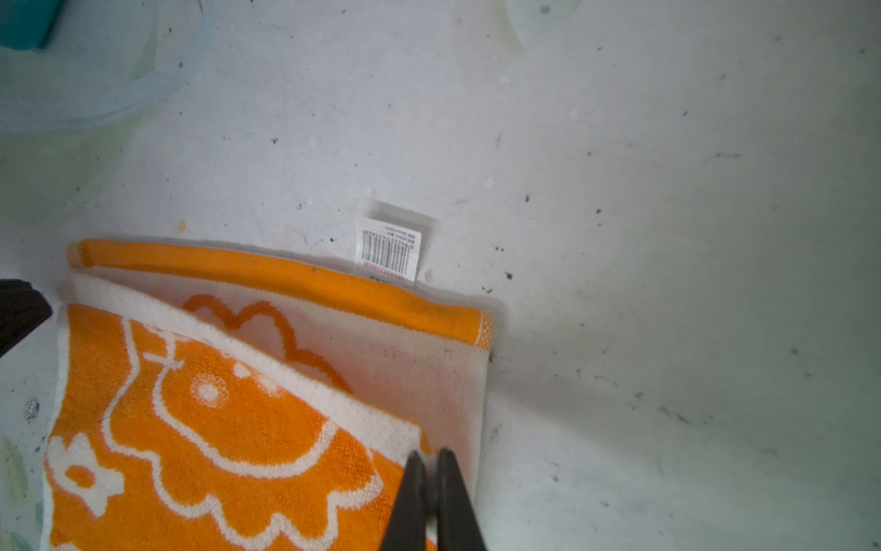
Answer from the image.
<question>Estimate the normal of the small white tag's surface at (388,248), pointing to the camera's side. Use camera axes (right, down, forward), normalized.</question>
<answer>x=-0.22, y=-0.02, z=-0.98</answer>
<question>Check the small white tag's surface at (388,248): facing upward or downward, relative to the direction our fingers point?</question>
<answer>Up.</answer>
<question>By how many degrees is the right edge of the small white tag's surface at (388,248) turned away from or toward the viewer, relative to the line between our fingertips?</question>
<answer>Toward by 15°.</answer>
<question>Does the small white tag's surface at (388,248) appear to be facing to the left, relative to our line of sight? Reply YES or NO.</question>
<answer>YES</answer>
